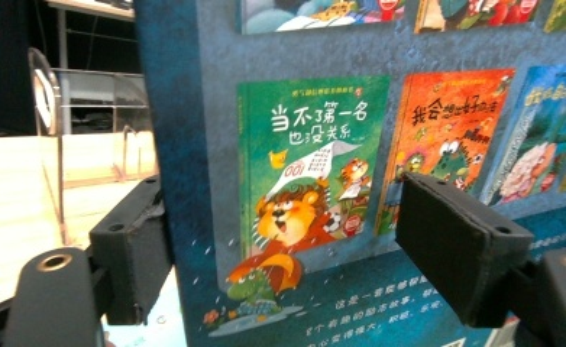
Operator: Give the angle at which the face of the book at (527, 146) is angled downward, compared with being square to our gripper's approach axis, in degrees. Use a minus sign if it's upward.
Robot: 6
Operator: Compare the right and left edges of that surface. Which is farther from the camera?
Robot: Right
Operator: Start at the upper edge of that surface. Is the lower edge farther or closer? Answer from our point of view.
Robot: Farther
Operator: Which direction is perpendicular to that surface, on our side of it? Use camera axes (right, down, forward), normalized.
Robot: [0.37, 0.37, -0.85]
